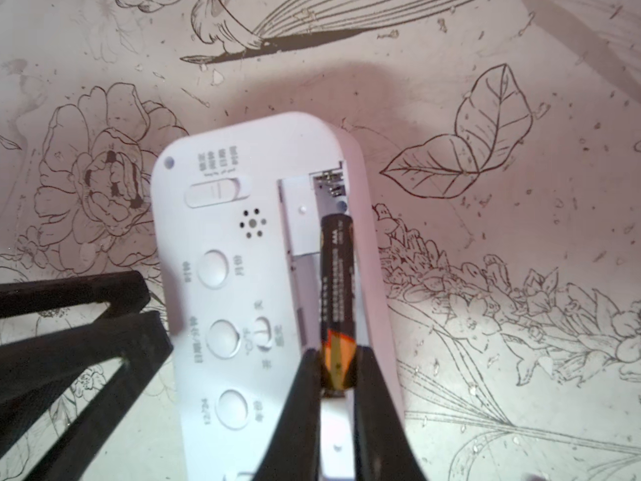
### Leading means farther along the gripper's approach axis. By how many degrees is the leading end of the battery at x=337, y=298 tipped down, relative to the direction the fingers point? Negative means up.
-39

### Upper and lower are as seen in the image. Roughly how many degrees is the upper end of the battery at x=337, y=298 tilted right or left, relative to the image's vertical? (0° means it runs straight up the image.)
left by 1°

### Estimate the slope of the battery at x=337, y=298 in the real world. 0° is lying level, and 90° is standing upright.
23°

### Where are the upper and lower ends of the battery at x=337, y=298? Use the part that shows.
x=335, y=213 and x=339, y=396

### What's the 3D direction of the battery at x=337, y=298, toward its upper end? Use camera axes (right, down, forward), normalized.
x=-0.01, y=-0.97, z=0.25

